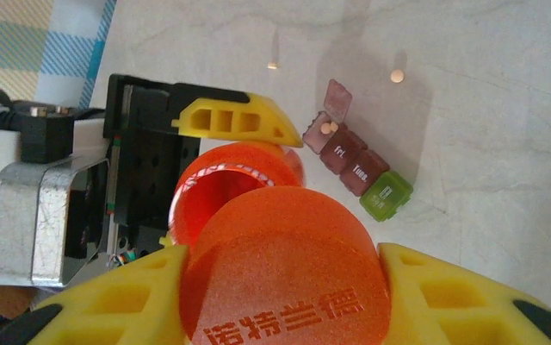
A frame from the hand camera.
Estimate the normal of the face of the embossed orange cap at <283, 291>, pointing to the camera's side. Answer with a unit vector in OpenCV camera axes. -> x=-0.02, y=0.35, z=-0.94
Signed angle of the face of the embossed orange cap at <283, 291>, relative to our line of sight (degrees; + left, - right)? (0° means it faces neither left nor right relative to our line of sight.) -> 0
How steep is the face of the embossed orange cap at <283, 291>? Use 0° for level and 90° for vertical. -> 38°.
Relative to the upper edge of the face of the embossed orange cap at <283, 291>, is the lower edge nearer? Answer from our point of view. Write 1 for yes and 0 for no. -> 0
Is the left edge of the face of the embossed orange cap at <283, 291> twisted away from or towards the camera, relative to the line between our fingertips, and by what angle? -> Away by 1°.
